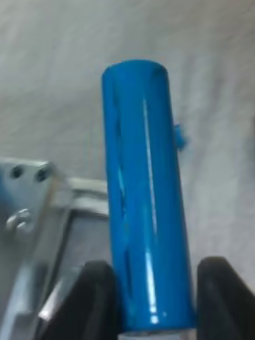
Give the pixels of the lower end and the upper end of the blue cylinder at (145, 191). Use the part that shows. (156, 331) and (134, 60)
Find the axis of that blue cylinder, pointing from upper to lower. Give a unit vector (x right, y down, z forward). (0.07, 0.98, -0.19)
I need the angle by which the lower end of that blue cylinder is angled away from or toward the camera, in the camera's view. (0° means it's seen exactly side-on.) 9 degrees toward.
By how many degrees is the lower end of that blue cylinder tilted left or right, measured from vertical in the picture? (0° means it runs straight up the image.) 5 degrees right.
